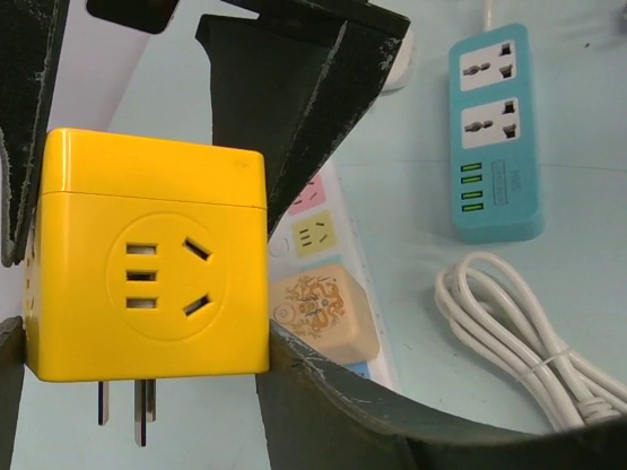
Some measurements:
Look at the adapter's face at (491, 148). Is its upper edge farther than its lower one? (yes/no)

Yes

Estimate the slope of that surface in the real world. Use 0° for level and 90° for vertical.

0°

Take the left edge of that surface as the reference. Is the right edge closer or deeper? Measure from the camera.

Closer

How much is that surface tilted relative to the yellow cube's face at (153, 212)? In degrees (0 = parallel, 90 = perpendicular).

60°

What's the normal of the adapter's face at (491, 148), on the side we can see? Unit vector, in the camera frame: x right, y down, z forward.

x=-0.39, y=-0.38, z=-0.84

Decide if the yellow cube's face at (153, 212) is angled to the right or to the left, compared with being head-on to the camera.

Right

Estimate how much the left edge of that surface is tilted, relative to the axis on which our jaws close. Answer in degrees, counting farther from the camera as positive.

-16

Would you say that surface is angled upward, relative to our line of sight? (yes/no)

Yes

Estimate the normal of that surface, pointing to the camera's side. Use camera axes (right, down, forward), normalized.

x=0.57, y=-0.09, z=-0.82

